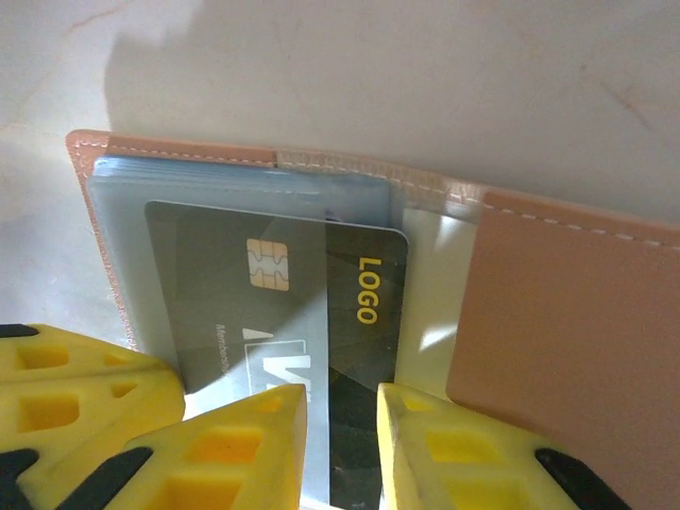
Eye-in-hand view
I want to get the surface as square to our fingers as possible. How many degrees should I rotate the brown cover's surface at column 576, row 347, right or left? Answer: turn it 20° right
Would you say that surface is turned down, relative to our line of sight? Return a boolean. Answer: true
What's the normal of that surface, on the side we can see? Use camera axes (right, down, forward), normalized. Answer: (-0.34, 0.38, -0.86)
